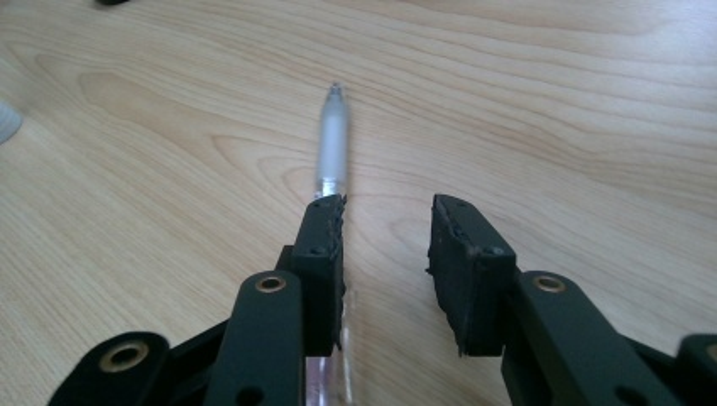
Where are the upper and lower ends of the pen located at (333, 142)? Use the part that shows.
(336, 83) and (331, 197)
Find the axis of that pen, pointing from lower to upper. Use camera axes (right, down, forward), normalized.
[0.01, -0.89, 0.46]
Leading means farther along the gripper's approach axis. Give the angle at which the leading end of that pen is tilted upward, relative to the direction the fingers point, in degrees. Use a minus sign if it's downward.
45
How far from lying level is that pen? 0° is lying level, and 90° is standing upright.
2°
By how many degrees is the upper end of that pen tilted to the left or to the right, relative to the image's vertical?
right by 3°
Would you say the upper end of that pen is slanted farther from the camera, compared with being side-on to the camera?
yes
